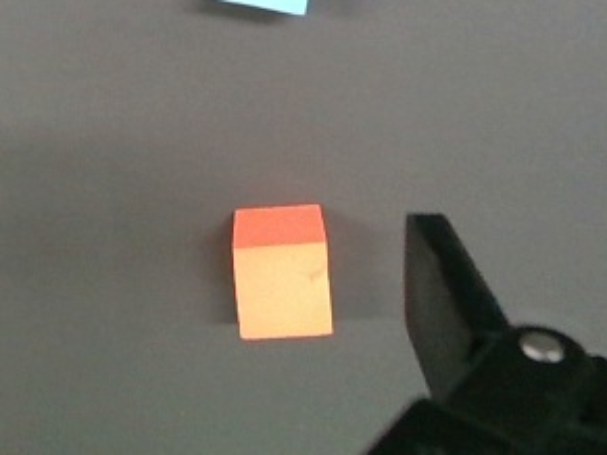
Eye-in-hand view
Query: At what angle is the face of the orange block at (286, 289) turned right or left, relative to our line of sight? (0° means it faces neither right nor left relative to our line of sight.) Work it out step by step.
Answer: Normal (right, down, forward): [0.05, 0.39, -0.92]
Result: Right by 2 degrees
